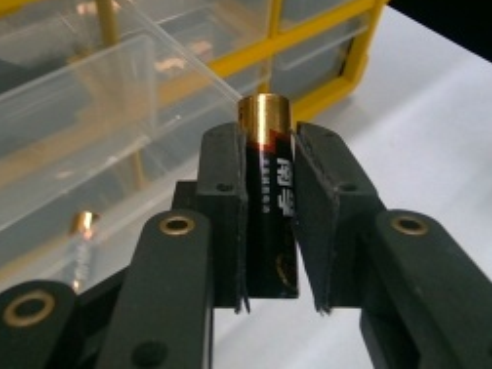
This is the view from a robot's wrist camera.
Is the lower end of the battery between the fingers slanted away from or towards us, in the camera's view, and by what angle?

14° towards

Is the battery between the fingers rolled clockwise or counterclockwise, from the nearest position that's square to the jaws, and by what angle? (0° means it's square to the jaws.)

0°

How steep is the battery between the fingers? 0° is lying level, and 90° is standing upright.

21°

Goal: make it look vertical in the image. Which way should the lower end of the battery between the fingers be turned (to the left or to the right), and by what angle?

turn it 2° left

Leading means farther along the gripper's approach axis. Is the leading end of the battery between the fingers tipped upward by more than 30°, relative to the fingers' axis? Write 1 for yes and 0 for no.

1

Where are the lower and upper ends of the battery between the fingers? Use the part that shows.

[272, 297] and [266, 94]

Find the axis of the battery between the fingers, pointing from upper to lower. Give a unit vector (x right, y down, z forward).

[0.01, 0.97, -0.25]

